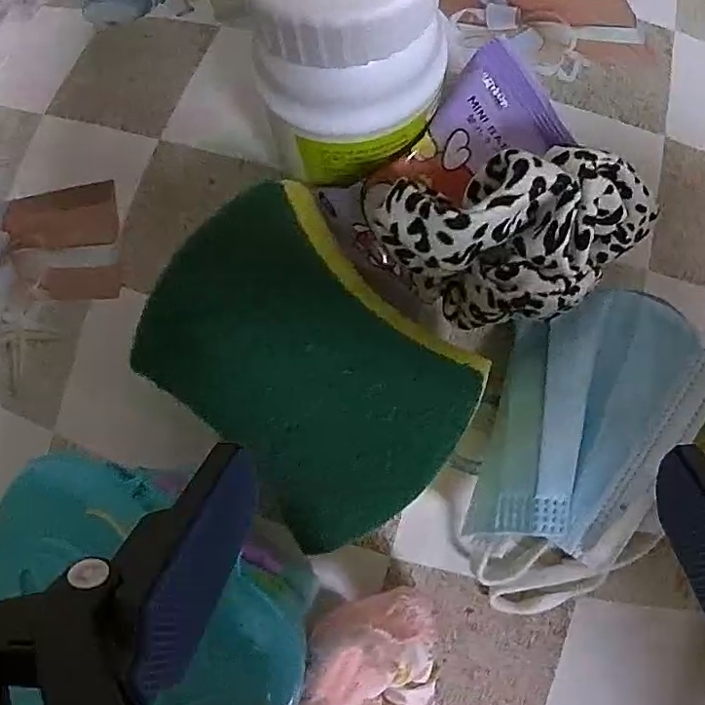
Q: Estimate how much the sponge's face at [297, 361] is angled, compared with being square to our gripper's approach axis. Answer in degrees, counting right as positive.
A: 1
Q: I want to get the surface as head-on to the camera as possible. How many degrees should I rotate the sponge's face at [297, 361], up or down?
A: Turn it 2 degrees up
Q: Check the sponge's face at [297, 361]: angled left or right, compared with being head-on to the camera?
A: Left
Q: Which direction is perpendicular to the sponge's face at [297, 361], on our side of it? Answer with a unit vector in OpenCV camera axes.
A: x=-0.13, y=0.03, z=-0.99
